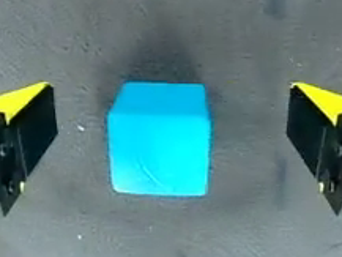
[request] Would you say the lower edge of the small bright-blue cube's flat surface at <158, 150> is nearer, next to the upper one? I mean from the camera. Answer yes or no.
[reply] No
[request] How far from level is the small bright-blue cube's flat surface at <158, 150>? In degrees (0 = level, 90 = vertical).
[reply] 2°
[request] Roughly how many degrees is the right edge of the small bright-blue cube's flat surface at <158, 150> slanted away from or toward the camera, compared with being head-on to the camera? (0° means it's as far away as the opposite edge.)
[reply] 6° toward
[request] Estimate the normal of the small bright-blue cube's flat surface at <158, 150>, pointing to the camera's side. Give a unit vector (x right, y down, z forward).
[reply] (-0.06, 0.46, -0.89)
